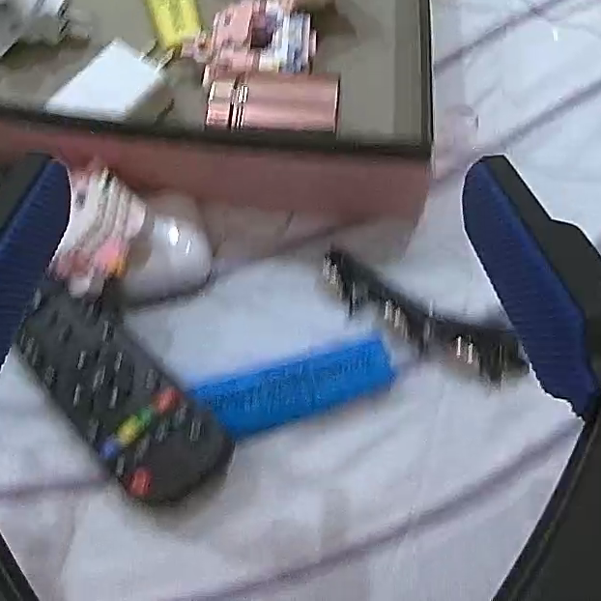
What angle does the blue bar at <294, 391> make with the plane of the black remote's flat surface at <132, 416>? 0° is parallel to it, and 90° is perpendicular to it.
3 degrees.
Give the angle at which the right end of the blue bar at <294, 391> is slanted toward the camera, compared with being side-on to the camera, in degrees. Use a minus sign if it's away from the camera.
-2
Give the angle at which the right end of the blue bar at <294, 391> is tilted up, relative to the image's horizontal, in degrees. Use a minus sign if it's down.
18
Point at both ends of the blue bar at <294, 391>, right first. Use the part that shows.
<391, 356> and <195, 418>
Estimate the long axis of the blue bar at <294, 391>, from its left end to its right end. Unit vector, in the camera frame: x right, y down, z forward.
x=0.94, y=-0.32, z=0.09
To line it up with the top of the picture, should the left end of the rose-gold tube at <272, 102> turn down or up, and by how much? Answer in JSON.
{"turn": "down", "degrees": 2}
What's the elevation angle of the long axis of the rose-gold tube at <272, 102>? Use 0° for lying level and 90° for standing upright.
1 degree.
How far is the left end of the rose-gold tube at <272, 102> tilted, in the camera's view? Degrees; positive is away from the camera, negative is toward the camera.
6
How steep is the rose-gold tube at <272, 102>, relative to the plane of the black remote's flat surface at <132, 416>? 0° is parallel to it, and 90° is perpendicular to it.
6 degrees.
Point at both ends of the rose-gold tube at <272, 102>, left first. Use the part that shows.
<206, 100> and <338, 104>
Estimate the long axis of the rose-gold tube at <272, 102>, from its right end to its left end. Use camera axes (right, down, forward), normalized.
x=-1.00, y=-0.06, z=0.05
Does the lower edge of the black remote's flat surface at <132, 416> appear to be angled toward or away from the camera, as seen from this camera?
Toward.
